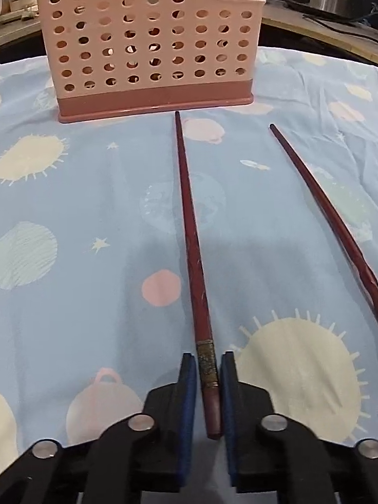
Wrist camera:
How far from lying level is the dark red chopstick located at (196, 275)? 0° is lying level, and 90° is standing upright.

1°

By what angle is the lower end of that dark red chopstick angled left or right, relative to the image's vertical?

right by 7°

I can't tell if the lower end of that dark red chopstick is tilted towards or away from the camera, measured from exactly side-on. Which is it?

towards

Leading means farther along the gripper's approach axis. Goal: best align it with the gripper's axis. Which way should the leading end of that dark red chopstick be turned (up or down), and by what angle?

turn it down by 41°

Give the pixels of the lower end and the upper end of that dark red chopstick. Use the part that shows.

(217, 439) and (176, 111)

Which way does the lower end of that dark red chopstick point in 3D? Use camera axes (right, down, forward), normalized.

x=0.09, y=0.78, z=-0.62

